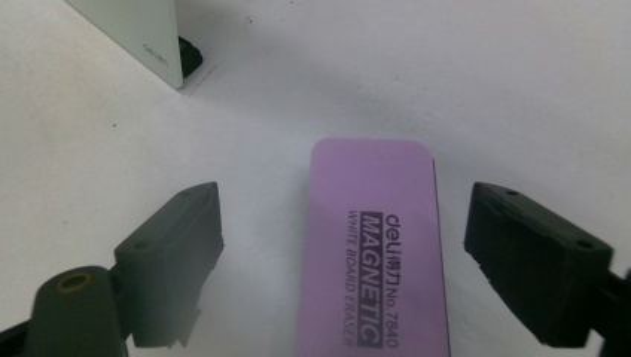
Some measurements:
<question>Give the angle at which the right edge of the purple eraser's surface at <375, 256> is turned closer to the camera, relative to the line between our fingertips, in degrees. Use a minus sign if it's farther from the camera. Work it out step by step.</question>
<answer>Normal (right, down, forward): (-0.08, -0.40, -0.92)
Line between the fingertips: (1.00, 0.01, 0.01)
Result: 5</answer>
